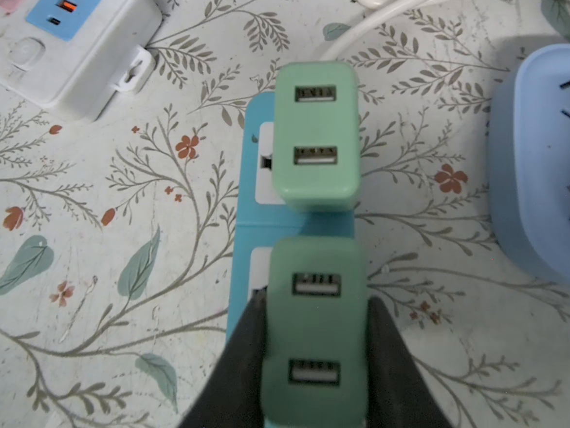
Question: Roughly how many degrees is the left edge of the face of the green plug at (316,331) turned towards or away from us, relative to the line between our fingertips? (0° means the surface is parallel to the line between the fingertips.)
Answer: Away by 5 degrees.

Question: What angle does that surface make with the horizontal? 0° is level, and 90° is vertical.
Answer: 2 degrees.

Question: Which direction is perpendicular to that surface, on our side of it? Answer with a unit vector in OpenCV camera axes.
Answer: (-0.18, -0.05, -0.98)

